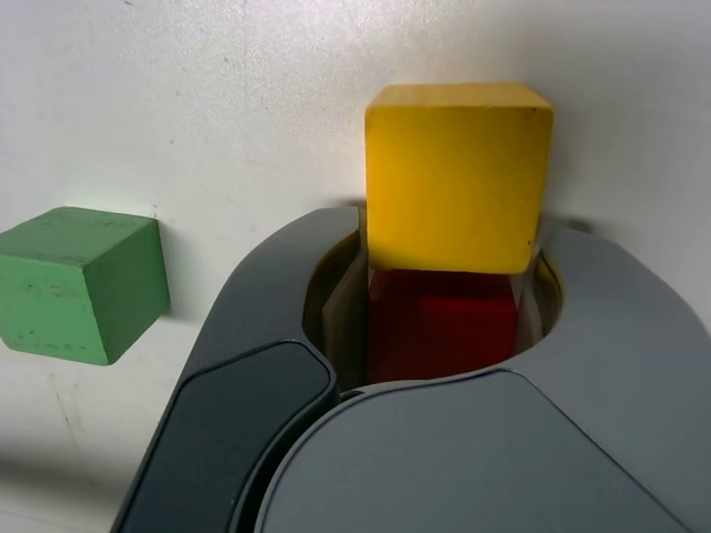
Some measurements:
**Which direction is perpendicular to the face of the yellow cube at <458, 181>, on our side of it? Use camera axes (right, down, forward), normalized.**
(-0.16, 0.41, -0.90)

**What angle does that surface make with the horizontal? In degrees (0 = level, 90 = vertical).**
5°

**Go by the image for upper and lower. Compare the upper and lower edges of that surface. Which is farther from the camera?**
the lower edge

